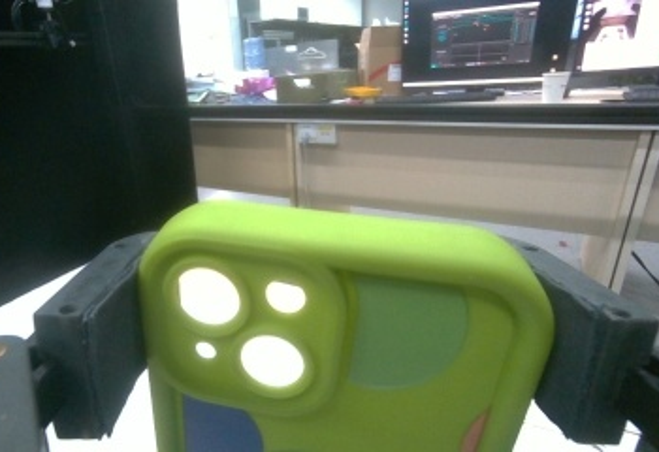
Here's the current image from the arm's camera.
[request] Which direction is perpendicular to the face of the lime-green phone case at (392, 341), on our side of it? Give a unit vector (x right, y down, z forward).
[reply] (-0.02, 0.29, -0.96)
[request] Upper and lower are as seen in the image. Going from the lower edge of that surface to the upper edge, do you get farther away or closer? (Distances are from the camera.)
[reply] closer
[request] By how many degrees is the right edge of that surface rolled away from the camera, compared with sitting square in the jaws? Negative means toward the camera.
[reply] -8
